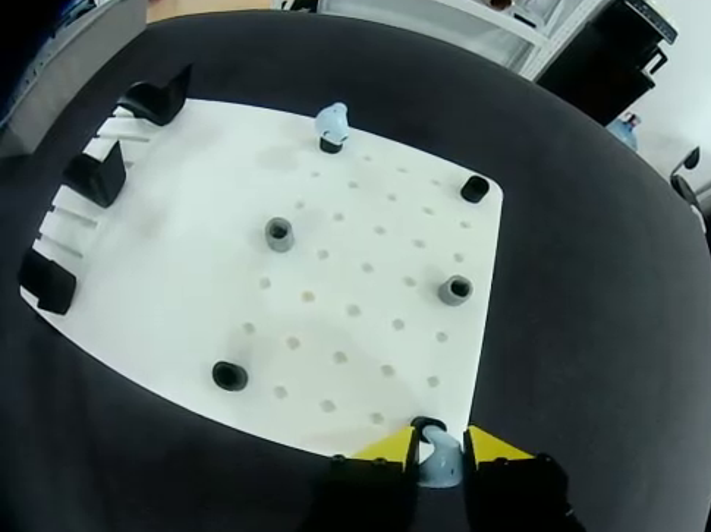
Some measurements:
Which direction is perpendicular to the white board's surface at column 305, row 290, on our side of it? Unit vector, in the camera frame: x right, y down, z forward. (0.11, -0.38, -0.92)
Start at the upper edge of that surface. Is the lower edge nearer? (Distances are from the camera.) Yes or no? yes
